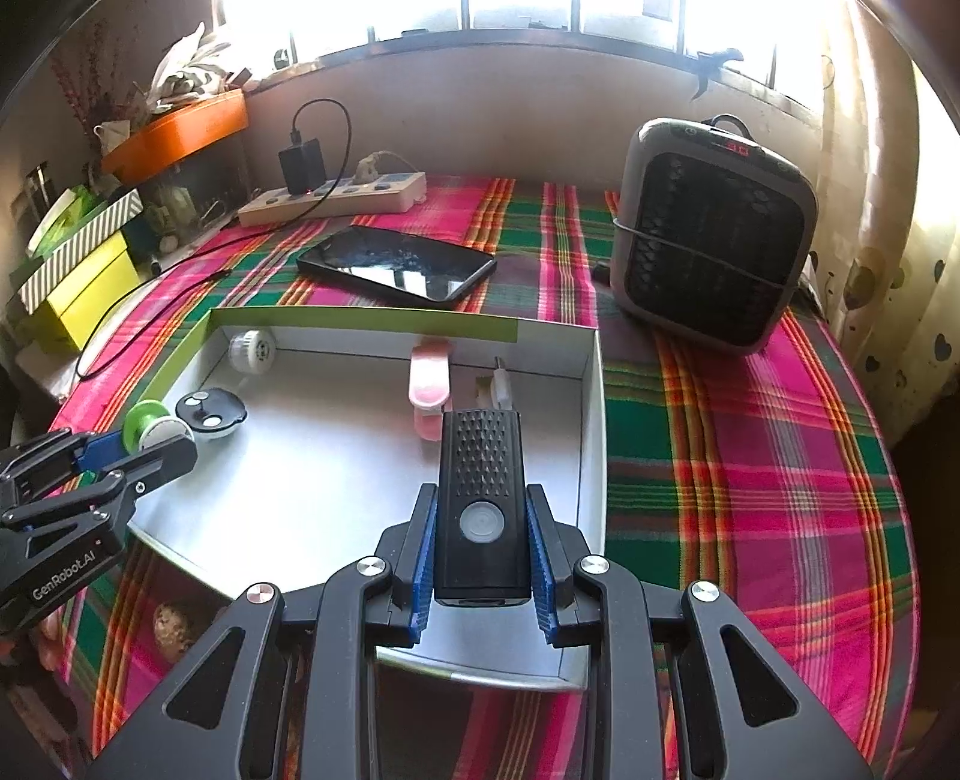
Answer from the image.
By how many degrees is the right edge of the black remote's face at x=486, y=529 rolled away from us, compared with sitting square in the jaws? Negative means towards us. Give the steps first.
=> Normal (right, down, forward): (-0.06, -0.65, -0.76)
Line between the fingertips: (1.00, 0.00, 0.01)
Result: -4
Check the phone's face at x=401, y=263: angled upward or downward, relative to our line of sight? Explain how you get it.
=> Normal (right, down, forward): (-0.01, -0.65, -0.76)
Result: upward
